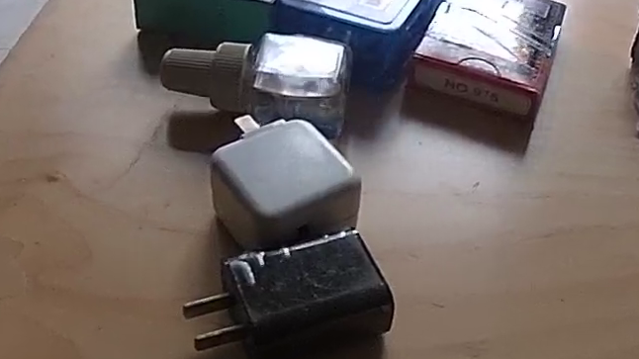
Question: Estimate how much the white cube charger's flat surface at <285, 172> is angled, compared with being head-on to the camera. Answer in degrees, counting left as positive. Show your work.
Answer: Normal (right, down, forward): x=0.05, y=-0.68, z=-0.73
Result: -1

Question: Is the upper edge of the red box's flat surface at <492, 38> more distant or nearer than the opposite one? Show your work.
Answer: Normal (right, down, forward): x=0.06, y=-0.72, z=-0.69
Result: more distant

